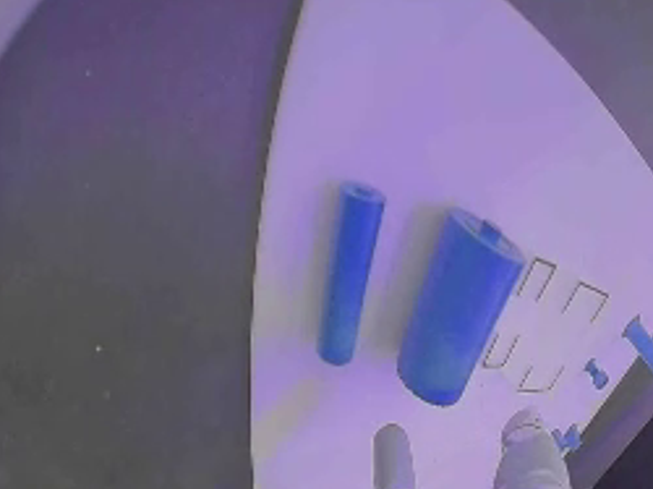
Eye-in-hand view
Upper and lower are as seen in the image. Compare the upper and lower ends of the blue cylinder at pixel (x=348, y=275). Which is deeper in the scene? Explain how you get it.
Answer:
Ends: upper (x=367, y=186); lower (x=333, y=363)
Axis, lower to upper (right, down, forward): [0.16, -0.90, -0.41]
Result: lower
